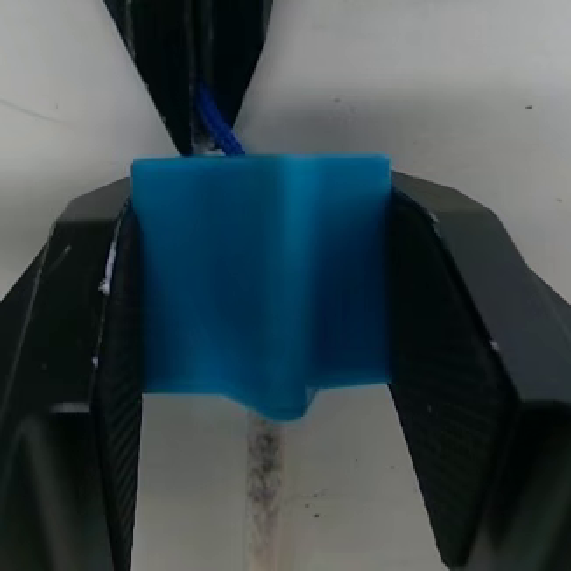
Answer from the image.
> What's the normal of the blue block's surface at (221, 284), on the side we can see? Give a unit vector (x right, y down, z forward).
(-0.18, 0.19, -0.97)
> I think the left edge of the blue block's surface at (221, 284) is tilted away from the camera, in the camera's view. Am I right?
yes
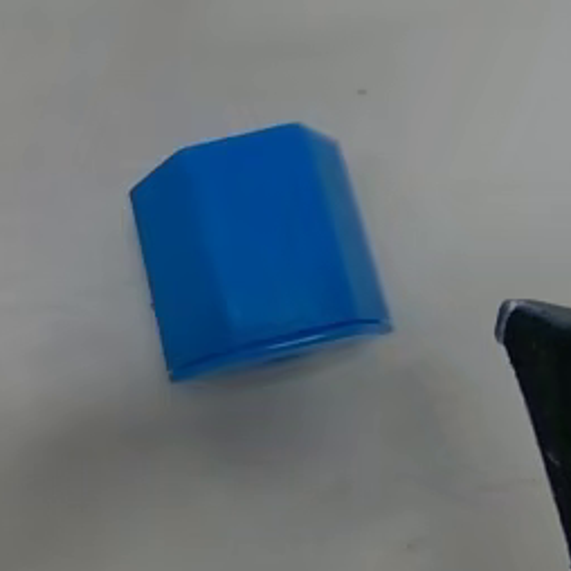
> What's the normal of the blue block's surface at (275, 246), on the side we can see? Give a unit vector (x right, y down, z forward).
(0.08, -0.31, -0.95)
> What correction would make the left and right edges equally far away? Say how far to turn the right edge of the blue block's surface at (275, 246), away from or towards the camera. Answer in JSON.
{"turn": "towards", "degrees": 4}
